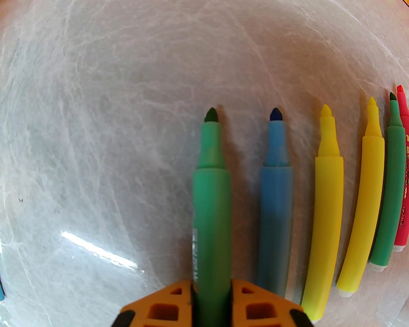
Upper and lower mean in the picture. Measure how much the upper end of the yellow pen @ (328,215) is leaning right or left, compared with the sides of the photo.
right by 4 deg
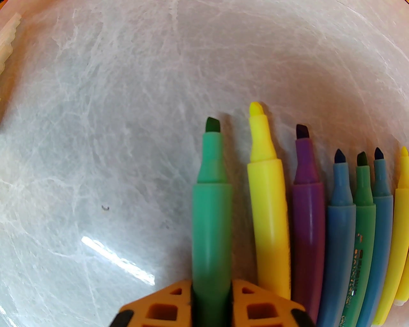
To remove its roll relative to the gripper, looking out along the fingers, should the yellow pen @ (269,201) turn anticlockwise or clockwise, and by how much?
turn it clockwise by 6 deg
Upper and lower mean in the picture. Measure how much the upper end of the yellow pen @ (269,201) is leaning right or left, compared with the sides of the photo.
left by 6 deg
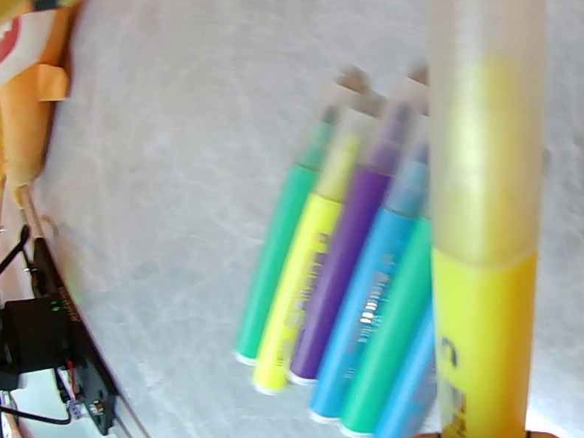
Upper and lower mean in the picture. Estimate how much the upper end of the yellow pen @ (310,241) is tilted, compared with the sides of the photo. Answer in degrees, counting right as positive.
19
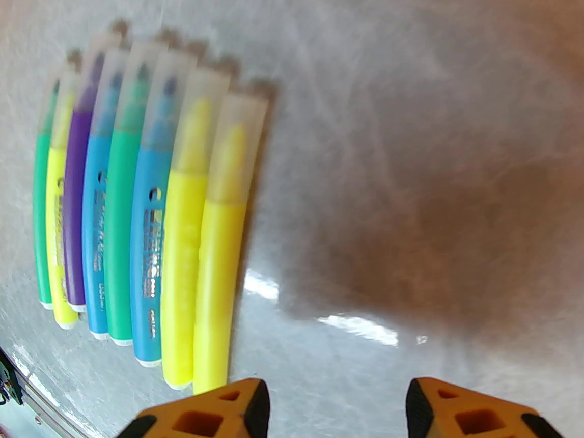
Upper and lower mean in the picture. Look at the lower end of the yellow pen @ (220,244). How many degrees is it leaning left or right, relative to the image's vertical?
left by 7 deg
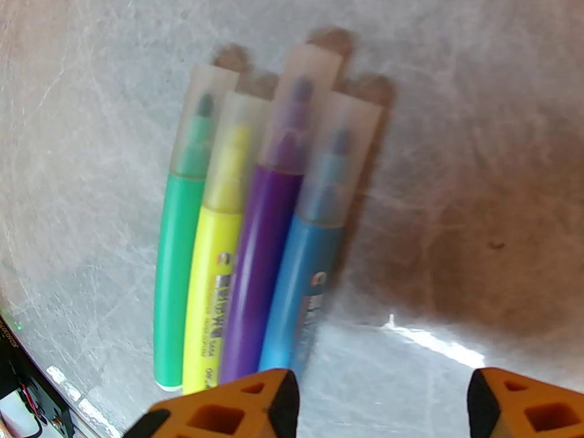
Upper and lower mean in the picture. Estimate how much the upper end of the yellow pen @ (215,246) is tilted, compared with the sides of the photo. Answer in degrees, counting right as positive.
10
